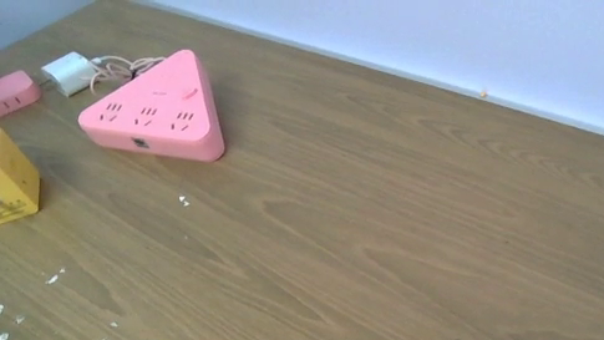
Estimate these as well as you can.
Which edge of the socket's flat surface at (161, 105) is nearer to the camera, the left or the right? right
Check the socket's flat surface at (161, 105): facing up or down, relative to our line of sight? up
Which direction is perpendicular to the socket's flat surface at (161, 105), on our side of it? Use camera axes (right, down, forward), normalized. x=-0.28, y=-0.63, z=-0.72
